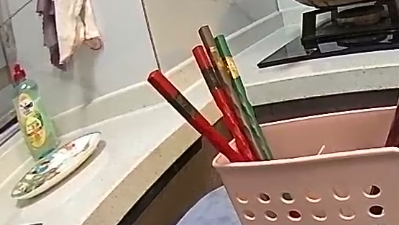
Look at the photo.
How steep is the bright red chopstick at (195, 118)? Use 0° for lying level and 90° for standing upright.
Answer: 66 deg
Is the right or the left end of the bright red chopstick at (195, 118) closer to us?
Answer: the left end
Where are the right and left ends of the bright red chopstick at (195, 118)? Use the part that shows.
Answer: (242, 164) and (150, 72)
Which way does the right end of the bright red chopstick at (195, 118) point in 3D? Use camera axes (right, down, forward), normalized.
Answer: [0.67, 0.65, 0.36]
